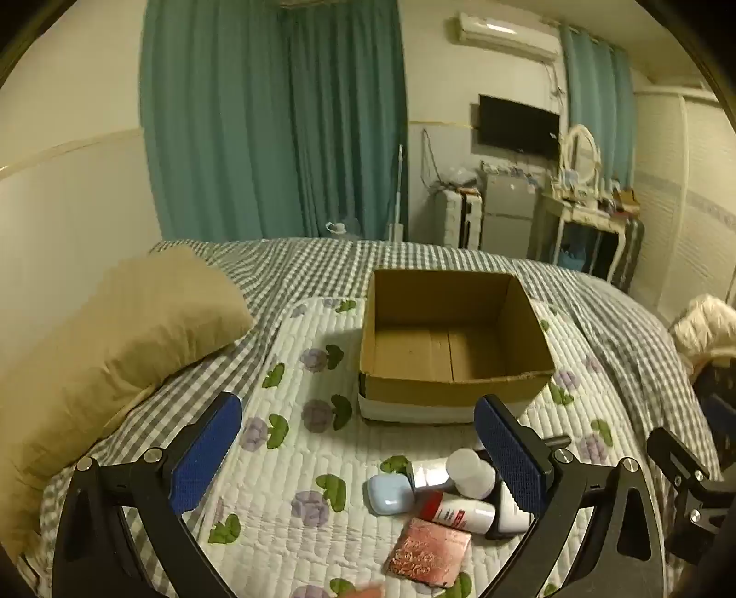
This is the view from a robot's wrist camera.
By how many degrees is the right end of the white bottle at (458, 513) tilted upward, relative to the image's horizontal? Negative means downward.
-16
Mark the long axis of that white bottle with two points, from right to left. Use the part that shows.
(493, 522) and (425, 502)
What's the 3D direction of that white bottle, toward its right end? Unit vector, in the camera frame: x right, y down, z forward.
[0.90, 0.26, -0.35]
